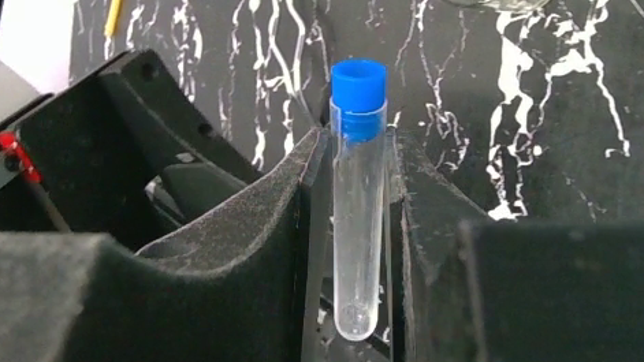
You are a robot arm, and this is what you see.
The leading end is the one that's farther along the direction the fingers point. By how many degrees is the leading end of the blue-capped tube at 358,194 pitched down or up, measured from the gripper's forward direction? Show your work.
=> Ends: upper 360,60; lower 356,340
Axis, lower to upper (right, down, forward): [-0.02, -0.82, -0.58]
Fingers: [0.05, -0.87, 0.49]
Result: 65° up
